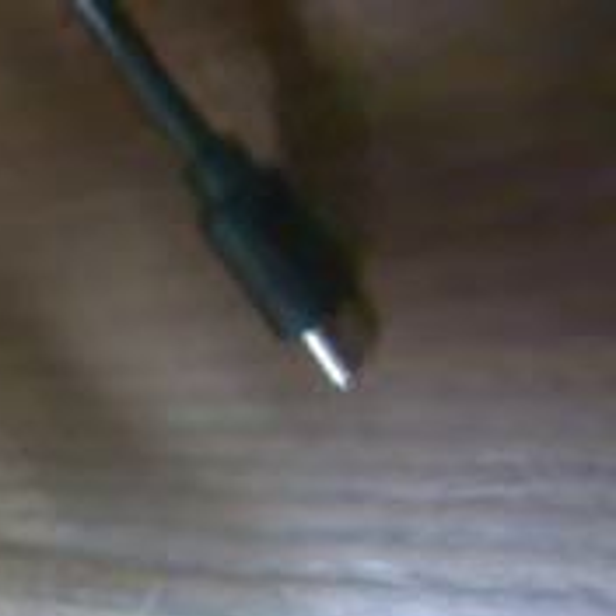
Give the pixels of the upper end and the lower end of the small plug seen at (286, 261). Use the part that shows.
(205, 150) and (369, 375)

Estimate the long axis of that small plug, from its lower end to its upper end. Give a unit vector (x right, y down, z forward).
x=-0.55, y=-0.84, z=0.05

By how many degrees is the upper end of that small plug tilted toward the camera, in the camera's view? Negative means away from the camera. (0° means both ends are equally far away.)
-5

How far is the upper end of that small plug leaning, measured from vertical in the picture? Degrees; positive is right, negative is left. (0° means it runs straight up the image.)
-36

